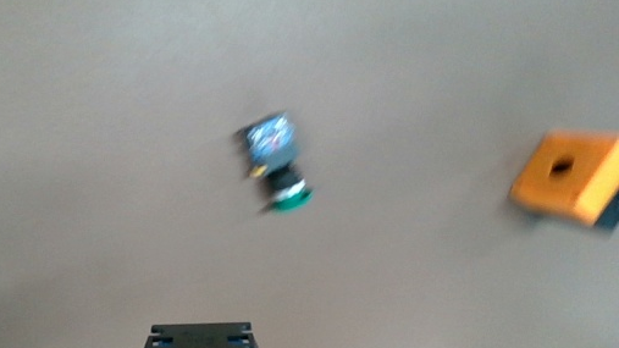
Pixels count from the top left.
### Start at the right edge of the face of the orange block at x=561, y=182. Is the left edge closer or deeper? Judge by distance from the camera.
Deeper

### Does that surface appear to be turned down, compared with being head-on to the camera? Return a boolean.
False

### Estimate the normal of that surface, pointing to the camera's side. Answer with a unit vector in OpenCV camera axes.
(-0.76, -0.48, -0.43)

